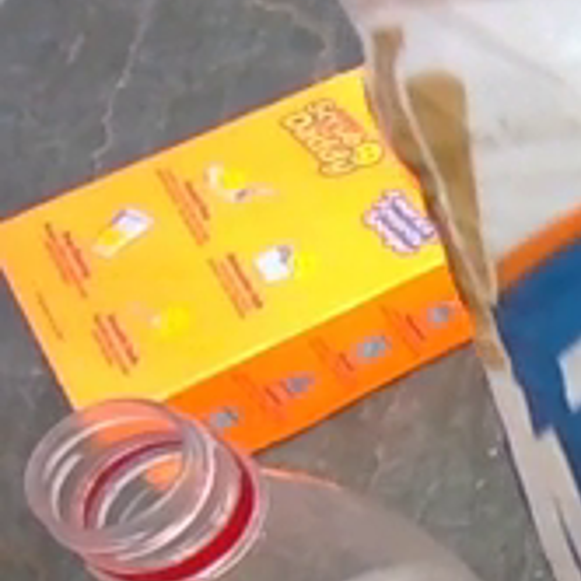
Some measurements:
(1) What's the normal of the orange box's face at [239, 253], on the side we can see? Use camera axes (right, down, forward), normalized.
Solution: [-0.42, -0.59, -0.69]
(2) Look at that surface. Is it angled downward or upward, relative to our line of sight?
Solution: Up.
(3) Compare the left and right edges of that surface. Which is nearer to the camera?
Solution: Right.
